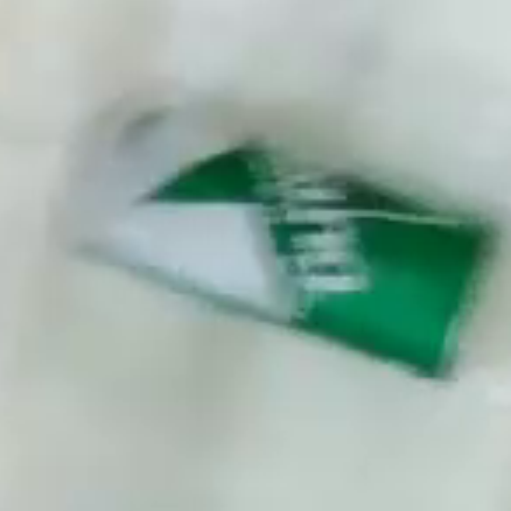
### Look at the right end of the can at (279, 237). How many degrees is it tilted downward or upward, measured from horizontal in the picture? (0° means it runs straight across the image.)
downward by 21 degrees

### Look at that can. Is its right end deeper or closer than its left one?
closer

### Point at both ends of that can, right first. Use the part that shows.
(473, 311) and (85, 163)

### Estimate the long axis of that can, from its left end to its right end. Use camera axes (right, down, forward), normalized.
[0.90, 0.35, -0.25]

